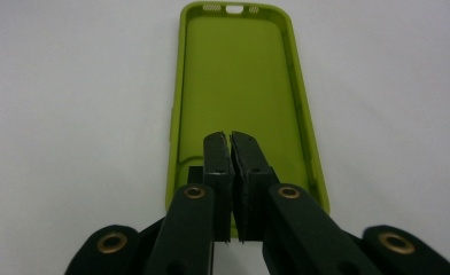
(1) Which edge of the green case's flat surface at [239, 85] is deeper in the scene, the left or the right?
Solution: right
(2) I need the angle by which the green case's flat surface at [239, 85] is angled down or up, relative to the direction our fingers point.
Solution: 44 deg up
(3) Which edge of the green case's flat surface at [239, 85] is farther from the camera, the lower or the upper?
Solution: upper
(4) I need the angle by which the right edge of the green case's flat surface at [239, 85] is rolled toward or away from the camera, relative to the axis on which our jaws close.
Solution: 3 deg away
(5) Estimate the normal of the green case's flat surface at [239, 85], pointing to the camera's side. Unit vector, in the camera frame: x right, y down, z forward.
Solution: (0.12, -0.44, -0.89)
